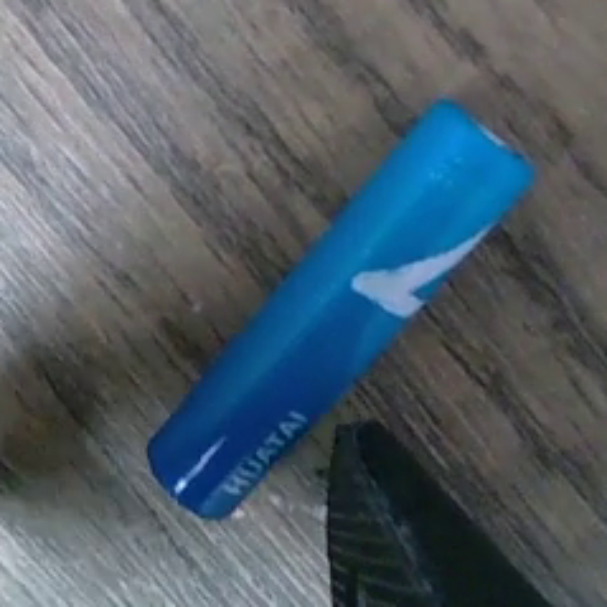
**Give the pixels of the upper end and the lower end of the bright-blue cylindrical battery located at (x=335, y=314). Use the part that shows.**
(x=491, y=133) and (x=175, y=497)

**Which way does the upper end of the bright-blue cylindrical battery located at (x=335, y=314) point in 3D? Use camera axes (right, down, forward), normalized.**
[0.62, -0.72, -0.31]

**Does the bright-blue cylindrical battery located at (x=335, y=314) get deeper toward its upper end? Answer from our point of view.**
nope

